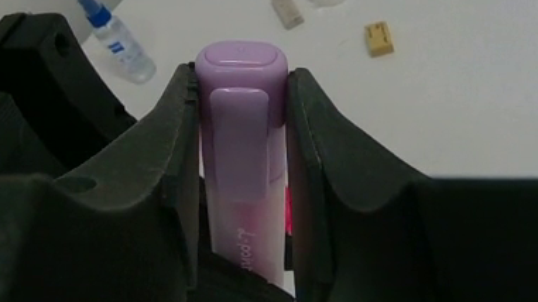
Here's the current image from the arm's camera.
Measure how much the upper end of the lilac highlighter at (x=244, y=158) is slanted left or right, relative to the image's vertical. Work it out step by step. Ends: upper (x=238, y=41); lower (x=251, y=287)
Result: Left by 3 deg.
